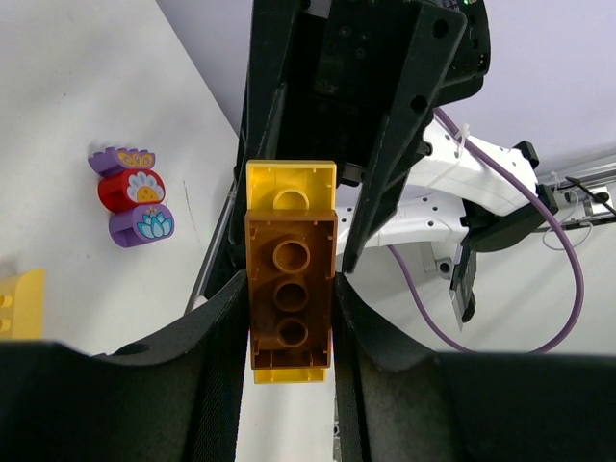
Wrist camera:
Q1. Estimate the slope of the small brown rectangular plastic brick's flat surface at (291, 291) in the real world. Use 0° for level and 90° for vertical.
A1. 71°

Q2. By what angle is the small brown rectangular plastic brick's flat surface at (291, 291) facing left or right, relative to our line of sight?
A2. Right by 4°

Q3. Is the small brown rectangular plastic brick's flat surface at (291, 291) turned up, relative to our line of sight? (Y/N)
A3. N

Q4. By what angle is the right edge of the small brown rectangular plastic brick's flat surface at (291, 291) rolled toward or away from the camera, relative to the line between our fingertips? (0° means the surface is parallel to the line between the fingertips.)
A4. Away from the camera by 6°

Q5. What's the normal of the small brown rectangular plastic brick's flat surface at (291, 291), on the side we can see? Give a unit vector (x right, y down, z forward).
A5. (0.10, 0.28, -0.96)

